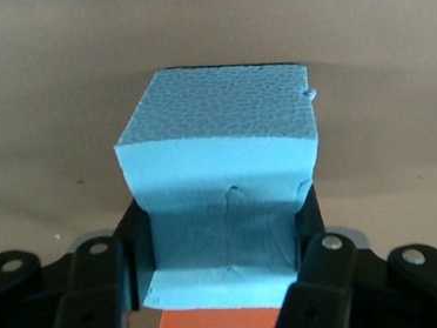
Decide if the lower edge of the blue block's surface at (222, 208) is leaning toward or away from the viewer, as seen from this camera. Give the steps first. Normal (right, down, forward): x=-0.11, y=0.52, z=-0.85
Result: away
